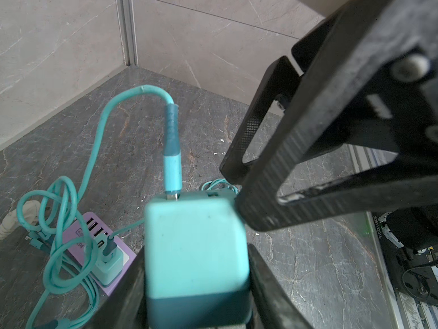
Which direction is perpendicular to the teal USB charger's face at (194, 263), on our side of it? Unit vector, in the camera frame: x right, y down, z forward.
(0.14, -0.05, -0.99)
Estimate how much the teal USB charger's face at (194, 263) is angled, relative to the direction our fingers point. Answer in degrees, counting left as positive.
-2
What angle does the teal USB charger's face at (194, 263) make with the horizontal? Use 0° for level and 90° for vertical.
36 degrees
